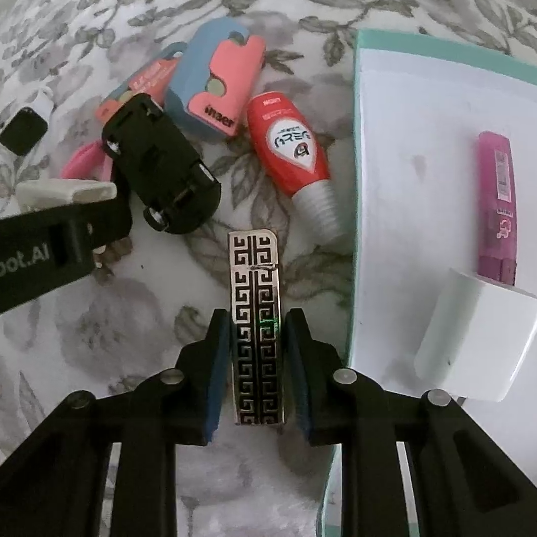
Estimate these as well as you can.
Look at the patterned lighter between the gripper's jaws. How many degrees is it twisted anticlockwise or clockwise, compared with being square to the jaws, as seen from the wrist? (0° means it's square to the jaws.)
anticlockwise by 1 degree
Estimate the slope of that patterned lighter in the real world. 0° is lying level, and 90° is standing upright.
4 degrees
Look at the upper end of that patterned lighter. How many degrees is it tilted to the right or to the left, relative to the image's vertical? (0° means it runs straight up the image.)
0 degrees
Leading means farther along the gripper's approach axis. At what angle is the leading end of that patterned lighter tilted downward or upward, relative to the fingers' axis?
up by 57 degrees
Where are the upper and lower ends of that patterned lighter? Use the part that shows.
(x=255, y=229) and (x=256, y=424)
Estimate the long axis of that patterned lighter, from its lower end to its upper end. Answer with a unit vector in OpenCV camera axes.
[-0.02, -0.98, 0.22]
